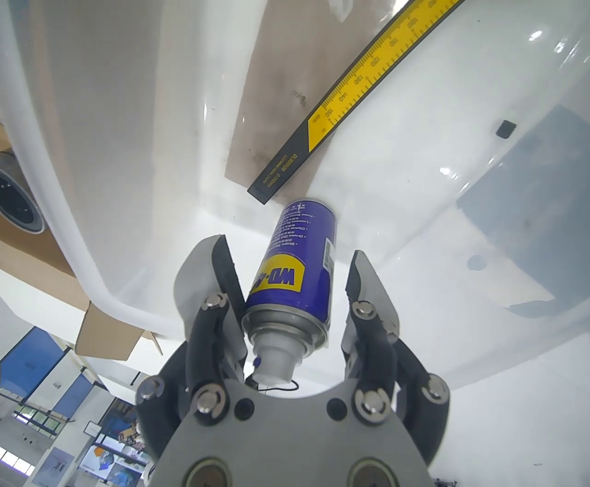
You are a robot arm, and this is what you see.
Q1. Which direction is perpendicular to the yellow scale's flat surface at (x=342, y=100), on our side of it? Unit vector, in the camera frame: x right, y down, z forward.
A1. x=-0.24, y=0.57, z=-0.78

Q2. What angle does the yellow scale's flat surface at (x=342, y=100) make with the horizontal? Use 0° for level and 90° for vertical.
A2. 5°.

